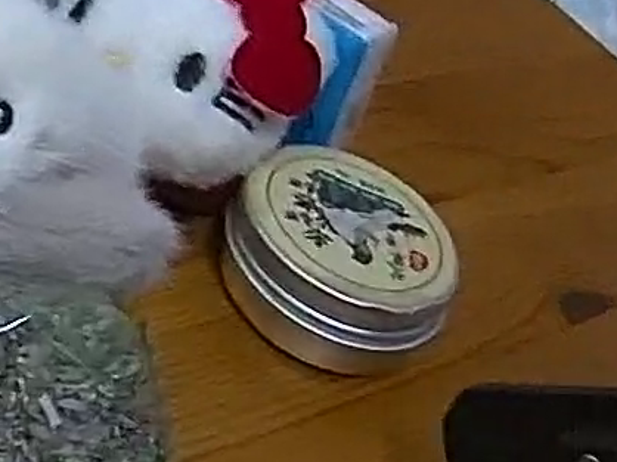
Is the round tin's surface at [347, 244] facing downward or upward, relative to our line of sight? upward
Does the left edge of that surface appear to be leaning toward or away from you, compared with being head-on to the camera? toward me
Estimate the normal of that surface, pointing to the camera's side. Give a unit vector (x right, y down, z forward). (0.39, -0.72, -0.58)
